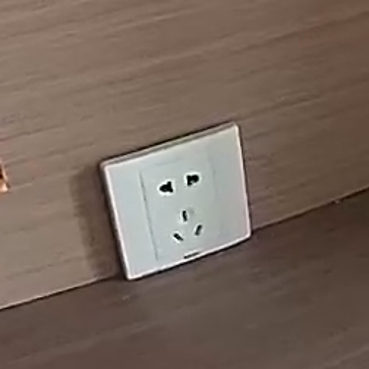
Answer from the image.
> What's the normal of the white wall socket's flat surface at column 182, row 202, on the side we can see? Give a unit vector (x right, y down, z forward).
(0.38, 0.47, -0.80)
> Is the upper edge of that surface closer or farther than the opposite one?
Closer
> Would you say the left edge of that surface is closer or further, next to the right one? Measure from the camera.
Closer
